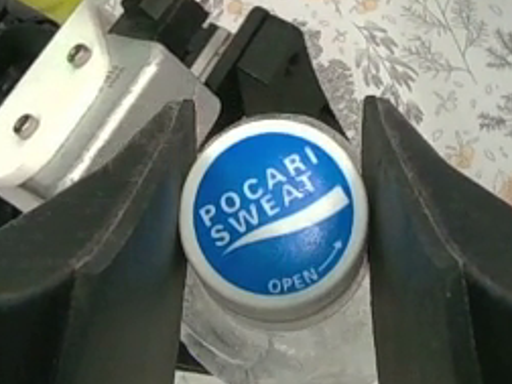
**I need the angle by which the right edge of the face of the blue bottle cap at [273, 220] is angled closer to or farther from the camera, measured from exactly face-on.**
2° closer.

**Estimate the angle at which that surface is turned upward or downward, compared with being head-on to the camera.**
15° up.

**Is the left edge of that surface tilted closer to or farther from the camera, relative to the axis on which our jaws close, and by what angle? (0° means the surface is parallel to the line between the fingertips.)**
1° farther.

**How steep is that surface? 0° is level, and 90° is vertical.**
13°.

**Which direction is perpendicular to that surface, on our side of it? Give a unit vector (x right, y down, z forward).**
[-0.06, -0.30, -0.95]

